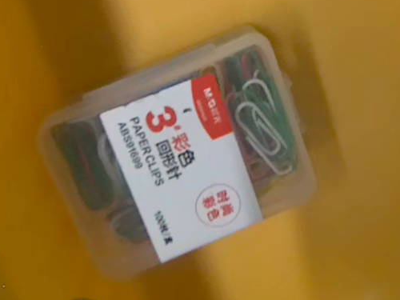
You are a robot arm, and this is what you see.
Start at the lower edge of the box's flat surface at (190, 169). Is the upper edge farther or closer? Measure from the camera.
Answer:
Closer.
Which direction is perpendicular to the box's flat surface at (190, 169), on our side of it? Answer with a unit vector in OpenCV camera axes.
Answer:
(0.04, 0.44, -0.90)
